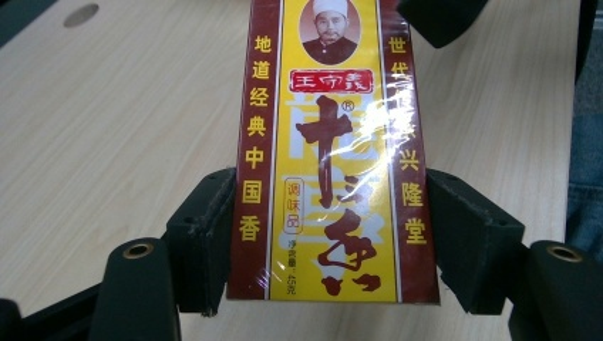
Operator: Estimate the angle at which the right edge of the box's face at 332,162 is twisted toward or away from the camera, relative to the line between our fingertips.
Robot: Toward the camera by 1°
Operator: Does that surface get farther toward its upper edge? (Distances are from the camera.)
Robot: Yes
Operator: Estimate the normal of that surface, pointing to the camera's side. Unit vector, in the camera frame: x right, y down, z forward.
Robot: x=-0.02, y=-0.28, z=-0.96
